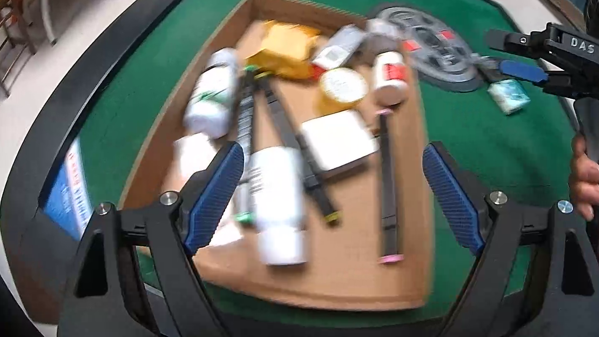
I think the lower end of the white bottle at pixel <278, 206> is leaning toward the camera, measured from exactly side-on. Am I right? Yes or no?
Yes
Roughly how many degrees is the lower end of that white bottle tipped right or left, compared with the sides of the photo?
3 degrees right
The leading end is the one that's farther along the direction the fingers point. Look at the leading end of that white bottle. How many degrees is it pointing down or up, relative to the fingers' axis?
33 degrees up
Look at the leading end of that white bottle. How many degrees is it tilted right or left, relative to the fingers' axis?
9 degrees left
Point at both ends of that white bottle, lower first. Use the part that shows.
<282, 265> and <275, 146>
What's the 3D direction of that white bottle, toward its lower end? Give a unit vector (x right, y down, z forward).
[0.06, 0.93, -0.36]
